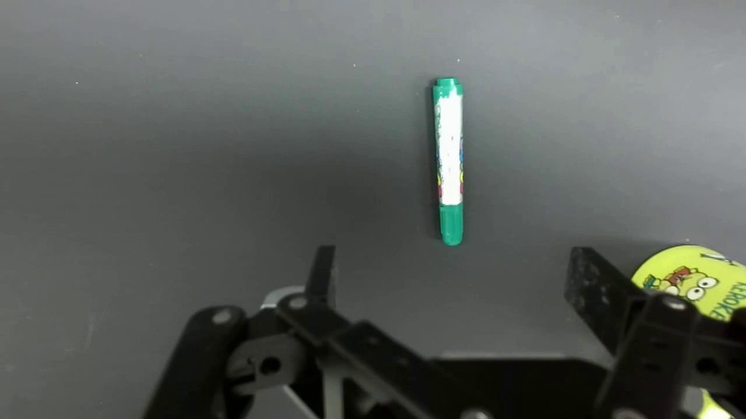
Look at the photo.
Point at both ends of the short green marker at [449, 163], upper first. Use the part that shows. [445, 77] and [453, 245]
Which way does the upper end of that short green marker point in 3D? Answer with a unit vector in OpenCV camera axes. (-0.11, -0.93, -0.34)
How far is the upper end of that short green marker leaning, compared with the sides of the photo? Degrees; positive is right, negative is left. -3
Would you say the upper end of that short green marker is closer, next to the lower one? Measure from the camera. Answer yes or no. Yes
